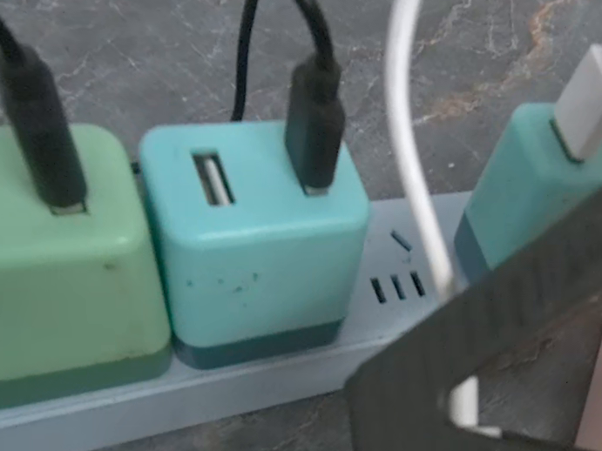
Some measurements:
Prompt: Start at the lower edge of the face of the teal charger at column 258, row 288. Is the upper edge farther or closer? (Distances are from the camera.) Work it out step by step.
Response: Normal (right, down, forward): (0.30, 0.73, -0.61)
Result: Closer

